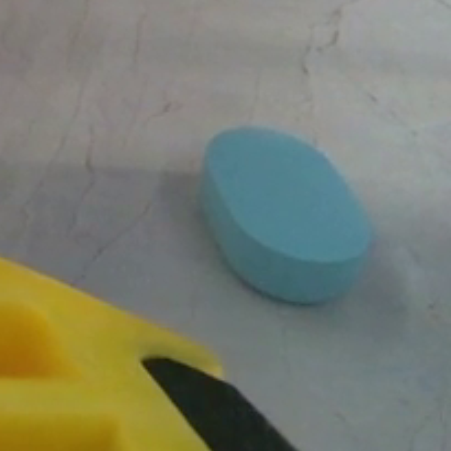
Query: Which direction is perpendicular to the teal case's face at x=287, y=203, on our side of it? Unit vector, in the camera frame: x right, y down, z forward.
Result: x=0.15, y=-0.66, z=-0.73
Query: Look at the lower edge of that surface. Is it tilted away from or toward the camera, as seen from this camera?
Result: toward
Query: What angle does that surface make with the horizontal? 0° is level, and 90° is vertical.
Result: 4°
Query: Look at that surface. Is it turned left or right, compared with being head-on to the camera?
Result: right
